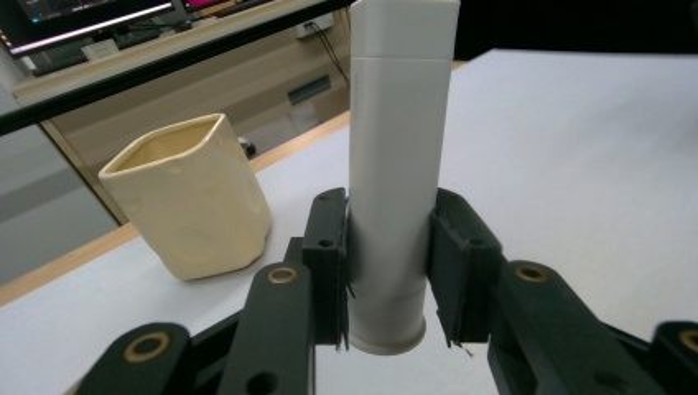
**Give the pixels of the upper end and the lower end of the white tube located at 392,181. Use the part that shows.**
406,0 and 379,354

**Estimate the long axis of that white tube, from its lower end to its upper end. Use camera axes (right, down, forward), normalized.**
(0.04, -0.95, -0.32)

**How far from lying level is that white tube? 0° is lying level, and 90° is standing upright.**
67 deg

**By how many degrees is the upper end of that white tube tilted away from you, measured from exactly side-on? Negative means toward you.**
-19

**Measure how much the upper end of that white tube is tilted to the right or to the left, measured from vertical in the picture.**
Right by 4 deg

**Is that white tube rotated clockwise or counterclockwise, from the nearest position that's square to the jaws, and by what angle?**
CW by 2 deg

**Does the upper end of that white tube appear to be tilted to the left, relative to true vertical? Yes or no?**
No

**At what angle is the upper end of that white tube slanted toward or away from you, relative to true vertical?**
Away by 15 deg

